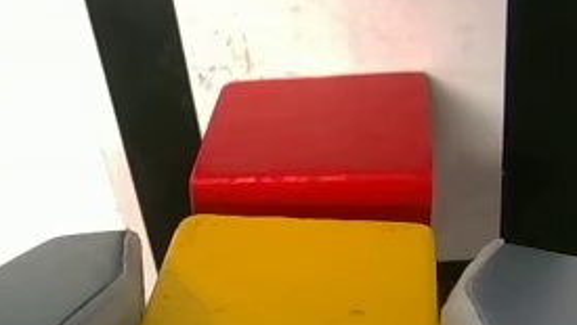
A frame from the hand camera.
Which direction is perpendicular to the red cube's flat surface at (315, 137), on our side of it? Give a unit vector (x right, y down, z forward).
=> [-0.06, -0.88, -0.47]
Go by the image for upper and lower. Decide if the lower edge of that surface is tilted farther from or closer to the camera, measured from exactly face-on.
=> Closer to the camera.
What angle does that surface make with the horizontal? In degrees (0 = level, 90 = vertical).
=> 90°.
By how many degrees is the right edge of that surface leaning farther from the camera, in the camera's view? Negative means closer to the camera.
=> -6
